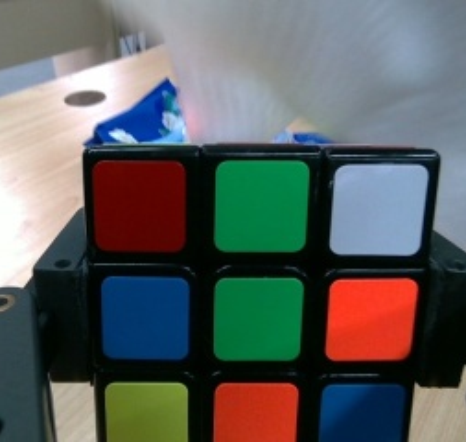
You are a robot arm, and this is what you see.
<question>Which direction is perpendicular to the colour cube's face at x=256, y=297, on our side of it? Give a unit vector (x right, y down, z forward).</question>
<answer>x=0.05, y=0.15, z=-0.99</answer>
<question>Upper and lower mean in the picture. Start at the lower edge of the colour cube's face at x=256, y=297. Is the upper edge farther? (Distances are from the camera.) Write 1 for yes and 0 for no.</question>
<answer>0</answer>
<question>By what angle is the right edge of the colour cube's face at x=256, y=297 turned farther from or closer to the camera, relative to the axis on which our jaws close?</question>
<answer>2 deg closer to the camera</answer>
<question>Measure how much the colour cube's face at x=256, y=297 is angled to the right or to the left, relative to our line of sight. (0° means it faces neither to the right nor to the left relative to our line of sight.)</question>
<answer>6 deg to the right</answer>
